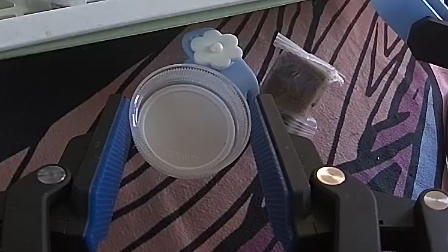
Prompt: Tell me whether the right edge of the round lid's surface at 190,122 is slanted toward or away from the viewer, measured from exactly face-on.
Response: away

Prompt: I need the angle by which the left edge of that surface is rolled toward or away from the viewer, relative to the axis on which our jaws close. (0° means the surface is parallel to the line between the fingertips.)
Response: toward by 8 degrees

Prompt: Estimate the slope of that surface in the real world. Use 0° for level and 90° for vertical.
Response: 20 degrees

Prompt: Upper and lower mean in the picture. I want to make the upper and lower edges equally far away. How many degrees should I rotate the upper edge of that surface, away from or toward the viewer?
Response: turn it toward the viewer by 10 degrees

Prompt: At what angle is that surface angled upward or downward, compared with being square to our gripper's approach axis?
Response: up by 42 degrees

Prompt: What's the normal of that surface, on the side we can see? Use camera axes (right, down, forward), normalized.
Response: (0.24, -0.16, -0.96)

